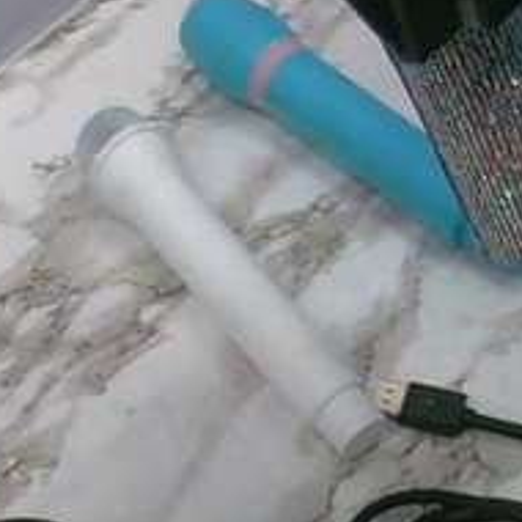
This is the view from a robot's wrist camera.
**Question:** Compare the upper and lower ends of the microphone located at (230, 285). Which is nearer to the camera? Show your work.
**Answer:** Ends: upper (90, 118); lower (366, 447)
Axis, lower to upper (right, down, forward): (-0.58, -0.65, 0.50)
Result: the lower end

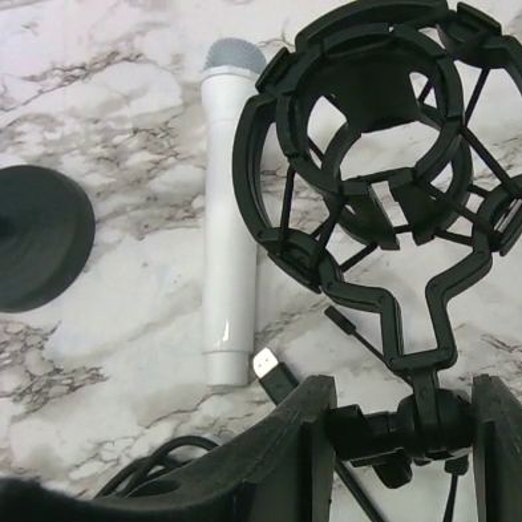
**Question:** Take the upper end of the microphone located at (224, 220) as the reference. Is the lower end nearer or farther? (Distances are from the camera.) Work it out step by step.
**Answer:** Ends: lower (230, 386); upper (218, 35)
Axis, upper to lower (right, down, forward): (0.03, 0.97, -0.24)
Result: nearer

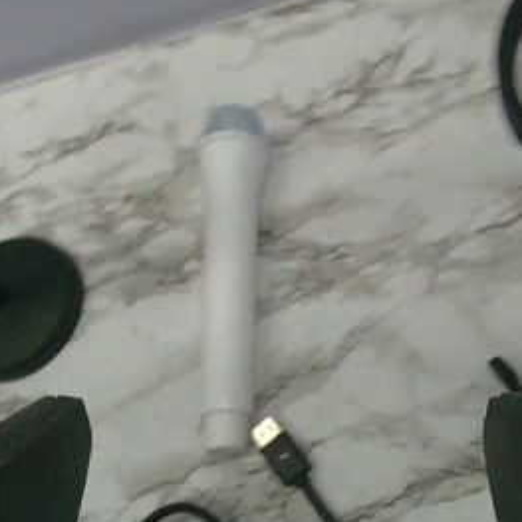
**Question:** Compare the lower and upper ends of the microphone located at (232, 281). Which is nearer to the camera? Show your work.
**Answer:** Ends: upper (237, 105); lower (228, 453)
Axis, lower to upper (right, down, forward): (0.01, -0.92, 0.39)
Result: the lower end

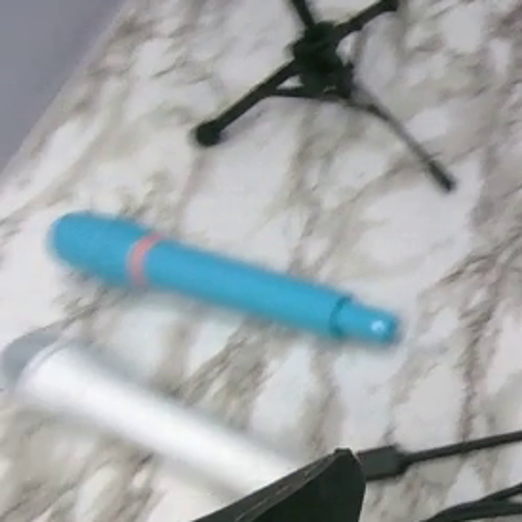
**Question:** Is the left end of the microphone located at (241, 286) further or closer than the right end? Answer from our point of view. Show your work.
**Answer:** Ends: left (51, 229); right (397, 332)
Axis, right to left (right, down, forward): (-0.84, -0.24, 0.48)
Result: further

